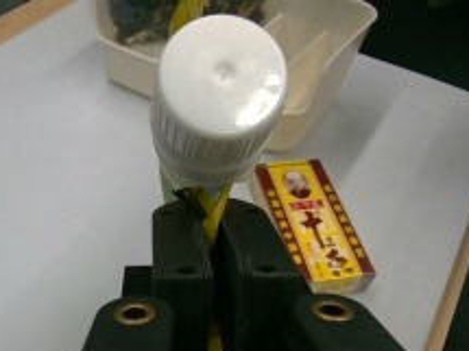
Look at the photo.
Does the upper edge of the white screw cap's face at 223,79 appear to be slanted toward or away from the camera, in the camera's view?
away
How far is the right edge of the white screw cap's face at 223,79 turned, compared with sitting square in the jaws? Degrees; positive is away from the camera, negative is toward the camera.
3
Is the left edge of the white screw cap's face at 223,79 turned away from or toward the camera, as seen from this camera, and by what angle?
toward by 9 degrees
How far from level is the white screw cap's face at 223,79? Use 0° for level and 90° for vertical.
30 degrees
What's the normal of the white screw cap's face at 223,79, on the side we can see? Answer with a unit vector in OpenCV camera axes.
[0.17, -0.29, -0.94]
